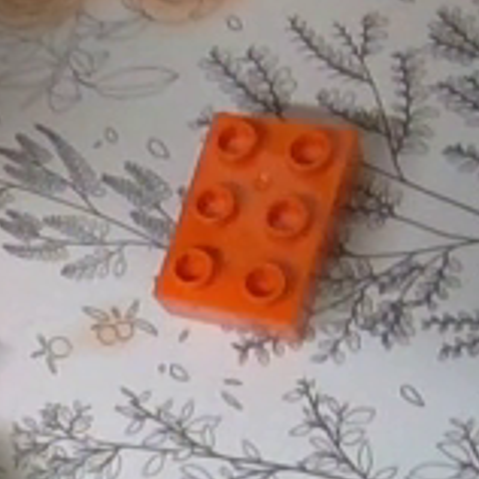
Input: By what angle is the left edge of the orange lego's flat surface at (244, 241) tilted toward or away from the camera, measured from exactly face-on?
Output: Away by 10°.
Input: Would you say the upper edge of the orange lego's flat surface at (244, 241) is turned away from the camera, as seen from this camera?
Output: Yes.
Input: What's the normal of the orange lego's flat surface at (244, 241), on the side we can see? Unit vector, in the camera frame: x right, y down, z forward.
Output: x=-0.17, y=-0.30, z=-0.94
